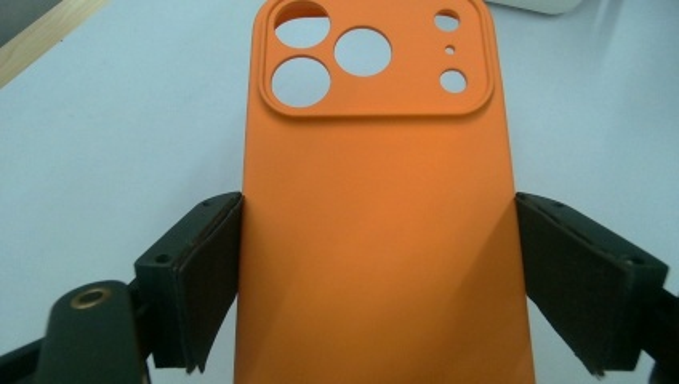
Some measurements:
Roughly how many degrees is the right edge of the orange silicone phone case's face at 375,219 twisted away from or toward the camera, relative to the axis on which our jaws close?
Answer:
0 deg
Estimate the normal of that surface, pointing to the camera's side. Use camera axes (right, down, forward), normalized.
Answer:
(0.00, -0.19, -0.98)
